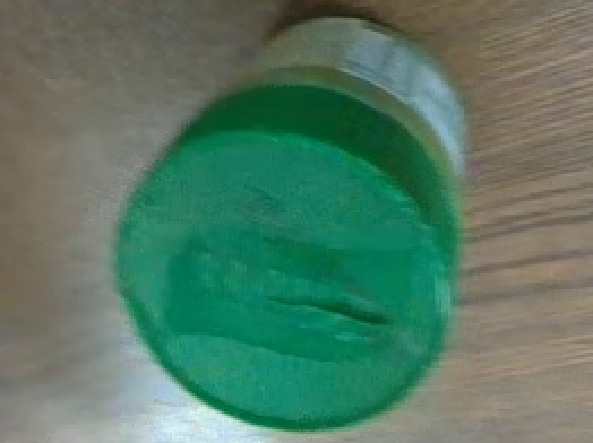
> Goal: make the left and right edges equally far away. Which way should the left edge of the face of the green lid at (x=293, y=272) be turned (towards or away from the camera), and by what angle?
turn it towards the camera by 13 deg
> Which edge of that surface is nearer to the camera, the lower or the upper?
the upper edge
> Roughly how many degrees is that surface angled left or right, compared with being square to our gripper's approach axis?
left by 9 deg
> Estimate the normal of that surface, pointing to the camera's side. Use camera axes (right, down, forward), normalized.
(-0.20, 0.42, -0.88)
